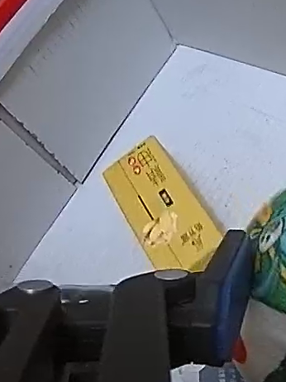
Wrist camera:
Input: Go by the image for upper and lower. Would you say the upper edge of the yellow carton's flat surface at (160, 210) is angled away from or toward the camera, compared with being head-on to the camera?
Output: Away.
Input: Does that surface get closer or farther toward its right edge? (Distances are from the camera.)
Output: Closer.
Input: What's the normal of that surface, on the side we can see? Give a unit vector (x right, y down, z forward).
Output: x=-0.49, y=-0.44, z=-0.75
